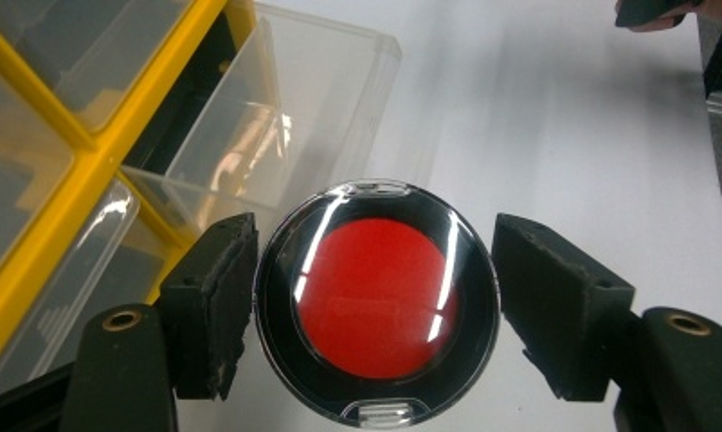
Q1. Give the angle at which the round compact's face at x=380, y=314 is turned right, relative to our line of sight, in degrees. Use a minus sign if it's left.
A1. 6

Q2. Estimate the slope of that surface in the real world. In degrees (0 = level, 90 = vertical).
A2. 8°

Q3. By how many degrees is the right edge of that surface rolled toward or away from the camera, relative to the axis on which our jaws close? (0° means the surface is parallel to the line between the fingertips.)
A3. 1° away

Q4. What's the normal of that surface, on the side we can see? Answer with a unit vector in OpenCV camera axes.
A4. (0.06, -0.32, -0.95)

